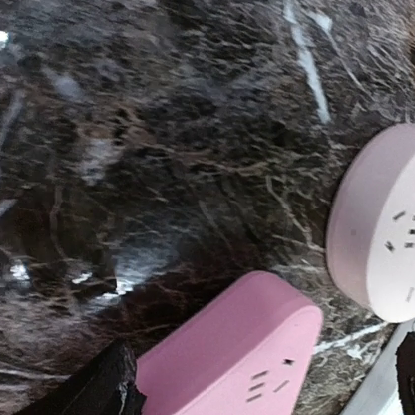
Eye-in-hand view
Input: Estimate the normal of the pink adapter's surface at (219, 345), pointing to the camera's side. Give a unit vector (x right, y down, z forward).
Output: x=-0.31, y=-0.72, z=-0.63
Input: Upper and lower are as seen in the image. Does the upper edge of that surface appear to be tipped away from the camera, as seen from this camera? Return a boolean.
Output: True
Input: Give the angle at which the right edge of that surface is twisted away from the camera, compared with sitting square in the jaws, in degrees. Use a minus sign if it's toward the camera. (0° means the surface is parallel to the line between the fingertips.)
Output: -11
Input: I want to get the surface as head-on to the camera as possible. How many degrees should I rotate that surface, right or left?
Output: Turn it 19° right.
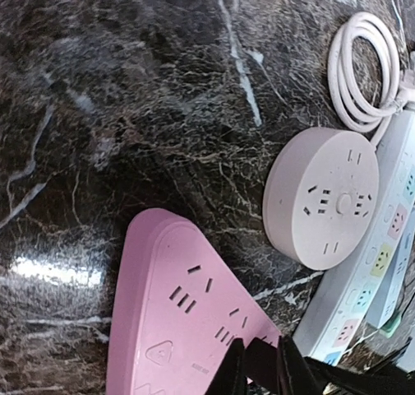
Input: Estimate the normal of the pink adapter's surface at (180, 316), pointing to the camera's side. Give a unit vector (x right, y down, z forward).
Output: x=0.59, y=0.14, z=-0.80
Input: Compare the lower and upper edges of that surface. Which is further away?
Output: Lower.
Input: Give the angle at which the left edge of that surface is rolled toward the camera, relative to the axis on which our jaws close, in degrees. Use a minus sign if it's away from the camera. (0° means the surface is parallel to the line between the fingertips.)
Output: 46
